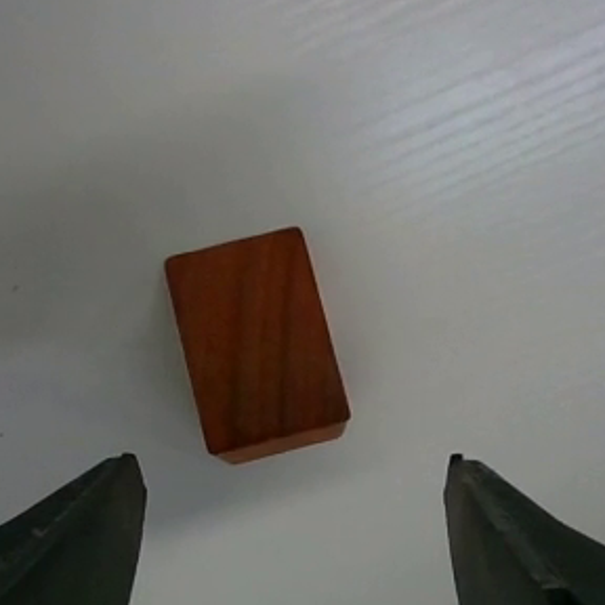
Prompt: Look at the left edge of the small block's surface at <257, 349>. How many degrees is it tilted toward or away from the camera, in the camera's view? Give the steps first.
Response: Normal (right, down, forward): (-0.01, -0.14, -0.99)
Result: 4° away

